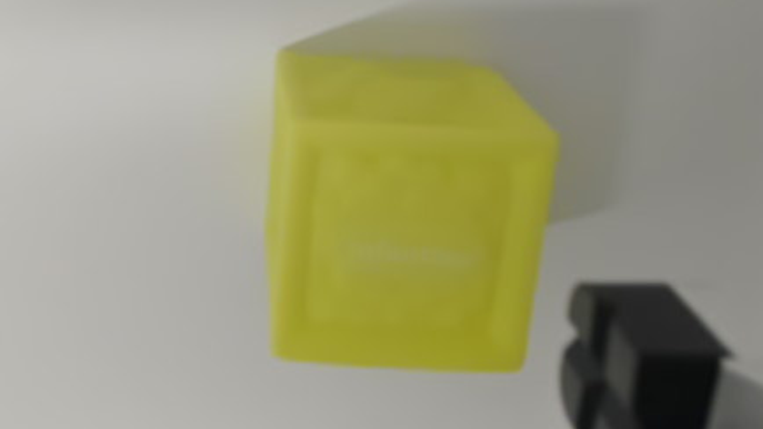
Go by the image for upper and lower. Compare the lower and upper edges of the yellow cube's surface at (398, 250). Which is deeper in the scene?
lower

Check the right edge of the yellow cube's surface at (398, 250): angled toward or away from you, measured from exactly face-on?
away

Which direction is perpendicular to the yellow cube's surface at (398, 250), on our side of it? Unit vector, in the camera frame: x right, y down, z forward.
(0.13, 0.43, -0.89)

